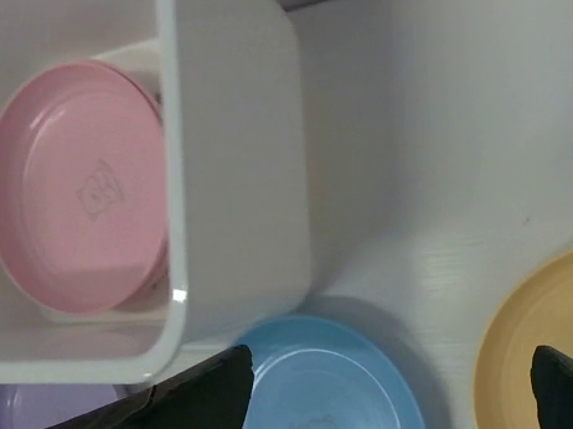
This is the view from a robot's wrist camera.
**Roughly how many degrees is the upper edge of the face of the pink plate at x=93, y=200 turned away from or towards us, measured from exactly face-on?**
away from us by 4 degrees

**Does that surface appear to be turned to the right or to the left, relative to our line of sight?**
to the left

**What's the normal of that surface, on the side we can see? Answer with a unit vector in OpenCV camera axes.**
[-0.48, -0.06, -0.87]

